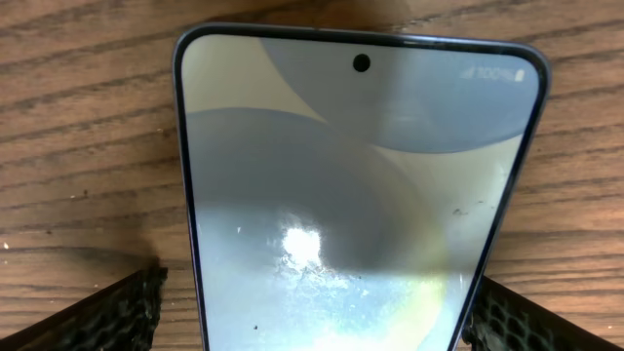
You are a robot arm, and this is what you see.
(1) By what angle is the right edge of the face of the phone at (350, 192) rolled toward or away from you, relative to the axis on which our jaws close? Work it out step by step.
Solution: Normal (right, down, forward): x=-0.03, y=0.38, z=-0.92
Line between the fingertips: x=1.00, y=0.01, z=0.00
Result: 1 deg toward me
